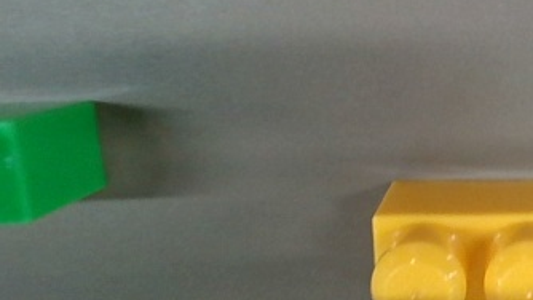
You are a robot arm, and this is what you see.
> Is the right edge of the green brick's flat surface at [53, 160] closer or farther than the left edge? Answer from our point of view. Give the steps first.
Normal (right, down, forward): [0.95, -0.06, -0.31]
Result: Farther.
